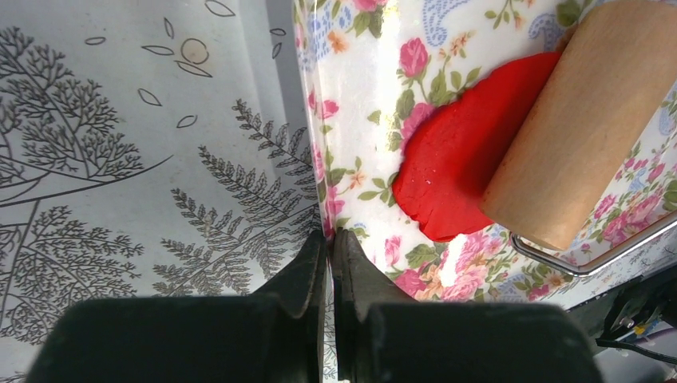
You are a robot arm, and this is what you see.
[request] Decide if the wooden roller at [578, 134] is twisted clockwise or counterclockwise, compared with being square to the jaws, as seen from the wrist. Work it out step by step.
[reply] Ends: upper [652, 1]; lower [521, 236]
Axis, lower to upper (right, down, forward): (0.33, -0.90, -0.27)
Fingers: (0.00, -0.76, 0.65)
Result: Clockwise.
